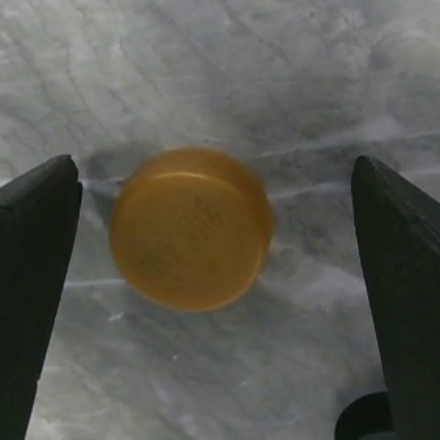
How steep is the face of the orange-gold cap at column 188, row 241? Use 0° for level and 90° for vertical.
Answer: 1 degree
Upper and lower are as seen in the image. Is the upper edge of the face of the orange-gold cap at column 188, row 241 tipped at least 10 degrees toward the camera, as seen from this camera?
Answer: yep
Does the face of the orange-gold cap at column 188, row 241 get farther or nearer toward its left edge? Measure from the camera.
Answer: farther
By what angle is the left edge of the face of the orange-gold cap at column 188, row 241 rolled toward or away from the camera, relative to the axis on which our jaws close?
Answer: 5 degrees away from the camera
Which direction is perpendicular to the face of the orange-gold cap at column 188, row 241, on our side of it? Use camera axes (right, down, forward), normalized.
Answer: (-0.11, 0.43, -0.89)
